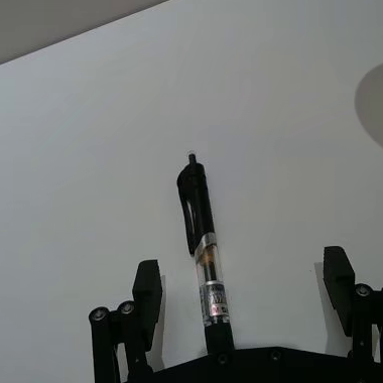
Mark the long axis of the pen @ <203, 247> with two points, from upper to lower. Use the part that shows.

<186, 154> and <222, 352>

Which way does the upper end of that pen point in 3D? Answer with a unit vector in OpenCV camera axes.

(-0.15, -0.84, 0.52)

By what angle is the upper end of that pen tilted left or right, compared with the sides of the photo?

10° left

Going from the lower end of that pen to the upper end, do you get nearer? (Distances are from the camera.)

No

